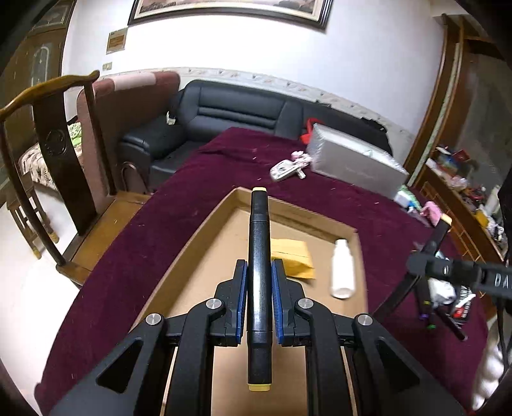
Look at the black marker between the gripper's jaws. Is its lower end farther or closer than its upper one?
closer
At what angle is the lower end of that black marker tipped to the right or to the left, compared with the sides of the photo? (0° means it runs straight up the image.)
0 degrees
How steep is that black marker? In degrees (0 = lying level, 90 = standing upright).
9 degrees
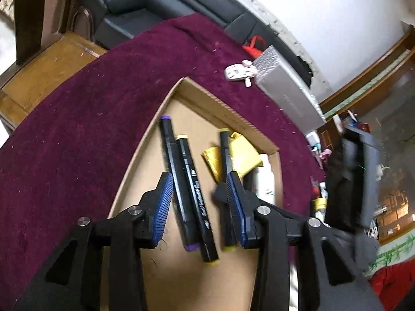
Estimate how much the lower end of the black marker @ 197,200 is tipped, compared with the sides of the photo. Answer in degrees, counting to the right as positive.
14
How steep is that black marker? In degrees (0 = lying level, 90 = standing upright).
1 degree
